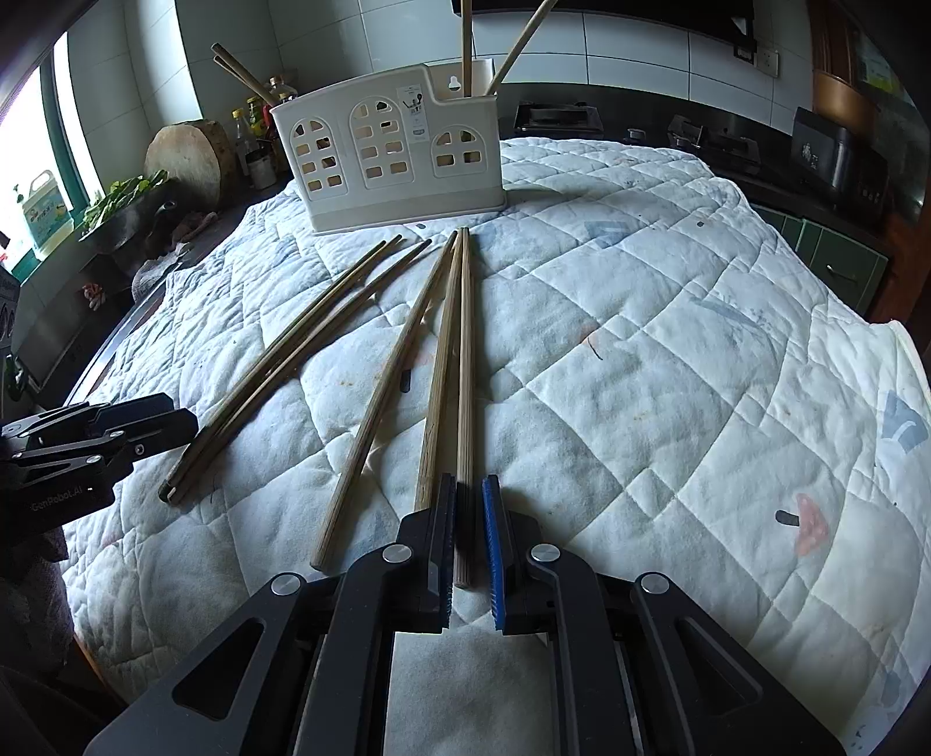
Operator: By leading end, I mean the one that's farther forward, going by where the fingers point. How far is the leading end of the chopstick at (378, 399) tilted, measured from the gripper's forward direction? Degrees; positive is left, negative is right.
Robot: -14
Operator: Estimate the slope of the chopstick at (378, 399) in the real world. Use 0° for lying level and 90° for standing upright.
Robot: 0 degrees
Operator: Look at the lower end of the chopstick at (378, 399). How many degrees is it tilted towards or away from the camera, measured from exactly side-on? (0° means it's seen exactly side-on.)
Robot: towards the camera by 43 degrees
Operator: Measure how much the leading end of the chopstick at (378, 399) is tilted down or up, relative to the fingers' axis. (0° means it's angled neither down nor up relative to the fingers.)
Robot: up by 38 degrees
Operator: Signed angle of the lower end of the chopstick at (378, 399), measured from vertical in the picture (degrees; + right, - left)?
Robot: -22
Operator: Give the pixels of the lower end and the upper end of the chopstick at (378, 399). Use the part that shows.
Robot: (316, 569) and (454, 233)
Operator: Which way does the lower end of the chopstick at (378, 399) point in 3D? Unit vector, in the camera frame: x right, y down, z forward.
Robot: [-0.19, 0.75, -0.64]
